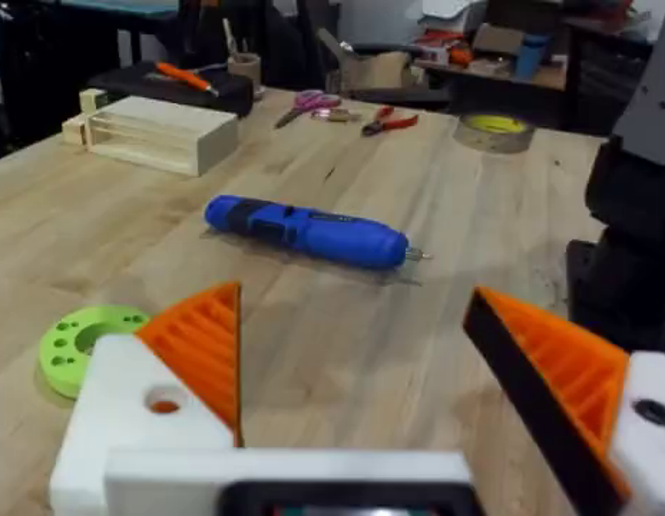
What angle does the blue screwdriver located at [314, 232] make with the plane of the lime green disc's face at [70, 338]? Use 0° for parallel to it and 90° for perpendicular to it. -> 3 deg.
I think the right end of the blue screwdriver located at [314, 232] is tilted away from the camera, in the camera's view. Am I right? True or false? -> False.
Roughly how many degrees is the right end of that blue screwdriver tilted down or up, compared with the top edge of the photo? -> 12 deg down.
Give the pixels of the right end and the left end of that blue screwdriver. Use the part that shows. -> [430, 257] and [205, 209]
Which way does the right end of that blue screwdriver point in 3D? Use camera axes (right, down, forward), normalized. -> (0.95, 0.23, -0.23)
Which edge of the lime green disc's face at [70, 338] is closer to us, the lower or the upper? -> Lower.
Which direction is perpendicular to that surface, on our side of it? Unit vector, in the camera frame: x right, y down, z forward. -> (0.13, -0.84, -0.53)
